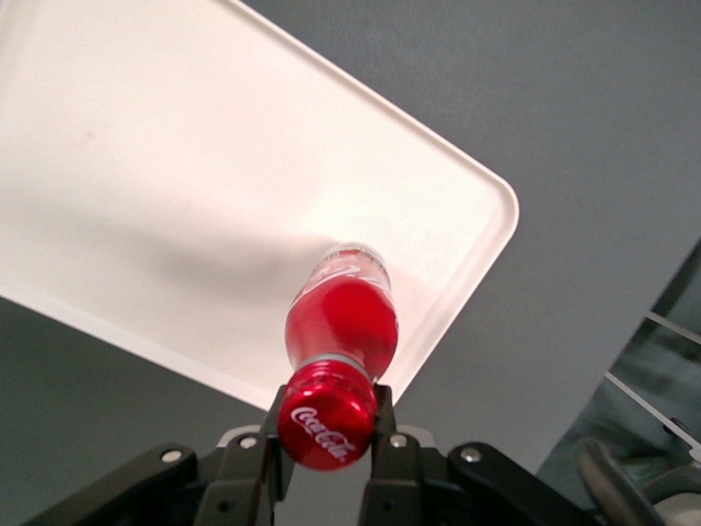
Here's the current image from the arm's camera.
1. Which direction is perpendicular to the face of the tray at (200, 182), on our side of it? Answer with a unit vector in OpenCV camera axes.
x=0.10, y=0.29, z=-0.95
